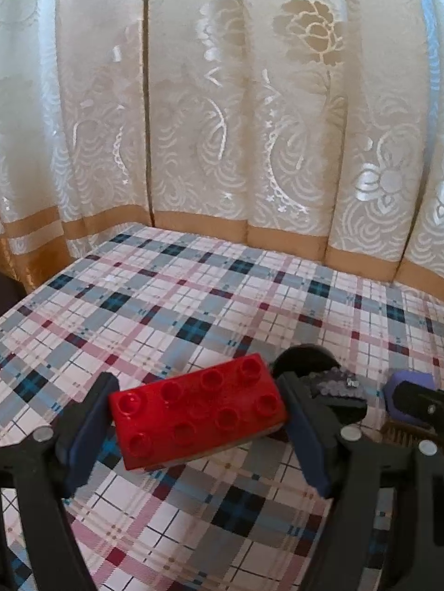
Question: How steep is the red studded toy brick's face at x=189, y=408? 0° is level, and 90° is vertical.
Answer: 12°

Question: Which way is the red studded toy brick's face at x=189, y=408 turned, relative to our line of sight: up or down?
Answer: up

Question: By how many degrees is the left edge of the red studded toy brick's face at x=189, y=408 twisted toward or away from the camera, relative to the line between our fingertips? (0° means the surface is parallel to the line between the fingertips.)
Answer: 0°

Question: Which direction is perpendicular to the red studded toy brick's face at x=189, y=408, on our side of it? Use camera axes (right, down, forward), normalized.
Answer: (0.09, -0.65, -0.75)

